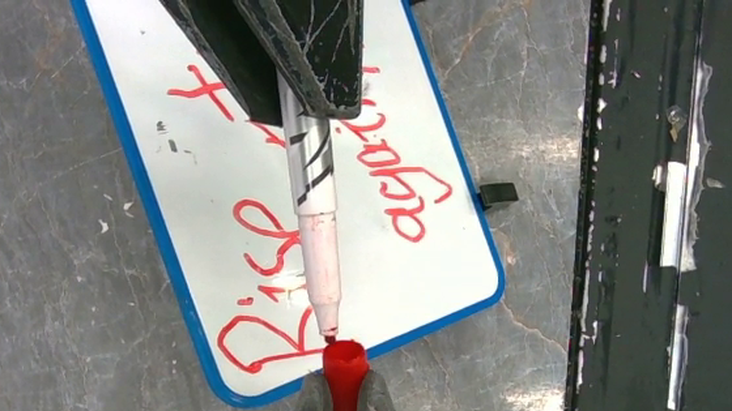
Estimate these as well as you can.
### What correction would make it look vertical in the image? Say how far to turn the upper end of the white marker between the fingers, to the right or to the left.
turn it to the right by 7 degrees

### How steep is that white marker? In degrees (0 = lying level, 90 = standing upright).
16 degrees

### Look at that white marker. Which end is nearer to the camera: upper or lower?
the upper end

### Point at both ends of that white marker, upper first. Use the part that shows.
298,72 and 329,337

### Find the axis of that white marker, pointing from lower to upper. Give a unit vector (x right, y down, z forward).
x=-0.09, y=-0.98, z=-0.15

